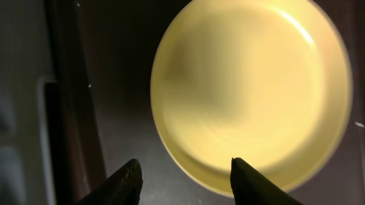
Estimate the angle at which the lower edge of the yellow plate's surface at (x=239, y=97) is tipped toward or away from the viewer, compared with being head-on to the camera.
away by 2 deg
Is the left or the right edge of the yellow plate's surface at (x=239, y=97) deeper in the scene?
right
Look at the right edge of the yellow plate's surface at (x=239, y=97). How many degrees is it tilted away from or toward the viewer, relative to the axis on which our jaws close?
away by 9 deg
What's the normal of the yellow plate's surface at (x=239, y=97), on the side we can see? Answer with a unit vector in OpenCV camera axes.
x=0.14, y=0.05, z=-0.99
